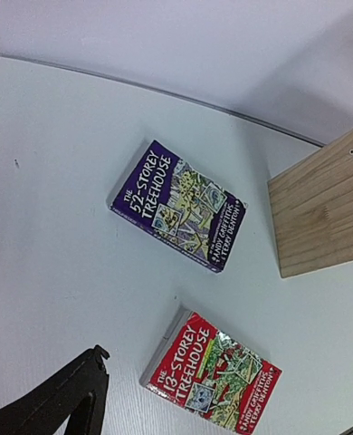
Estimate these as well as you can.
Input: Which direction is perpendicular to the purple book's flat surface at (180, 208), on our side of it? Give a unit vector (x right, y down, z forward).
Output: (0.39, -0.28, -0.87)
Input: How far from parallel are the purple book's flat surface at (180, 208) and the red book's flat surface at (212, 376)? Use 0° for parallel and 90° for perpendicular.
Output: 0 degrees.
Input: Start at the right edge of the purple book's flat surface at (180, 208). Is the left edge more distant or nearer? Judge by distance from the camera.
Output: Nearer.
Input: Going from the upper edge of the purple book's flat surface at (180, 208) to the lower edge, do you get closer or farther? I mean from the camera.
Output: Closer.
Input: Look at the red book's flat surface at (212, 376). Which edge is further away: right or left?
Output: Right.
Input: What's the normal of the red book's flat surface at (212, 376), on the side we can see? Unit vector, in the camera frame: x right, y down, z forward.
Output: (0.39, -0.28, -0.88)
